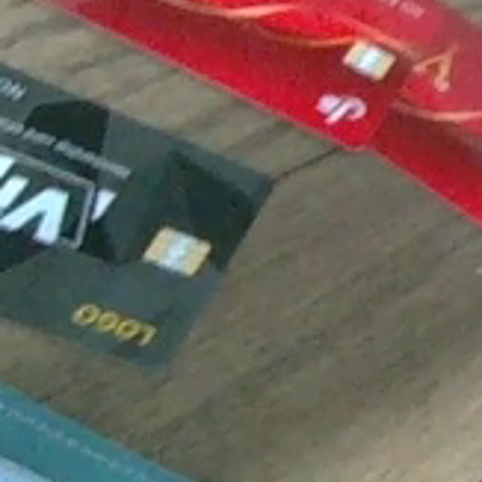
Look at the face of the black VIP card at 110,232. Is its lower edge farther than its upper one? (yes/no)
no
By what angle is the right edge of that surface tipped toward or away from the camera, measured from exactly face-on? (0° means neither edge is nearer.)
away by 6 deg
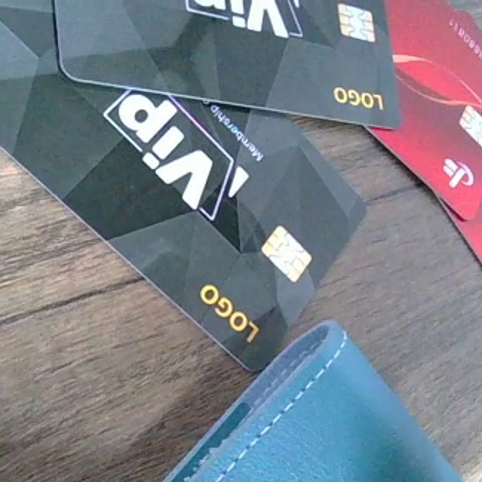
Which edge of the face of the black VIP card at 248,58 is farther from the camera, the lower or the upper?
upper
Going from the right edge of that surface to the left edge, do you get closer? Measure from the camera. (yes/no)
yes
